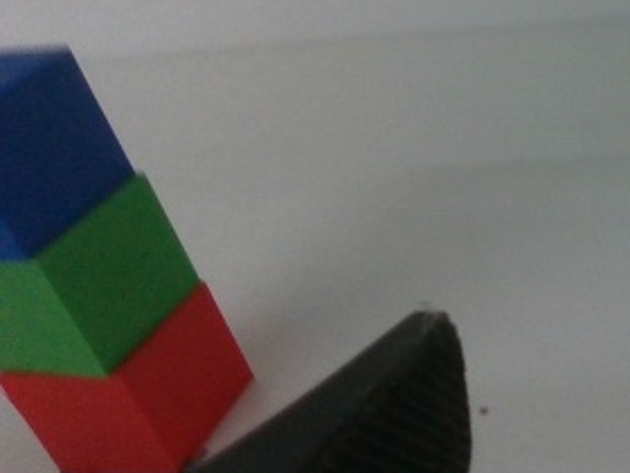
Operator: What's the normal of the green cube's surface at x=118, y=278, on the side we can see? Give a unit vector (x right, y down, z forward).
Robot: [0.78, 0.04, -0.63]
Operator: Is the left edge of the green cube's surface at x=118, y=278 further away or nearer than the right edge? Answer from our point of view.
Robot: nearer
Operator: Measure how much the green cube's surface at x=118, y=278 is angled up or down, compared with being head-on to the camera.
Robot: down by 5°
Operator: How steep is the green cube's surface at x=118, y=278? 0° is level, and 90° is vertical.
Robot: 86°
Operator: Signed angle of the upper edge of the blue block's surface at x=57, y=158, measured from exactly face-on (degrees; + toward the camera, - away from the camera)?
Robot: 2
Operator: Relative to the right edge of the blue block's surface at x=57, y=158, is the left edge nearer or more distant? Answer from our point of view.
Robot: nearer
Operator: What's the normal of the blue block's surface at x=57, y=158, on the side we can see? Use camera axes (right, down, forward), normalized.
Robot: [0.78, 0.06, -0.62]
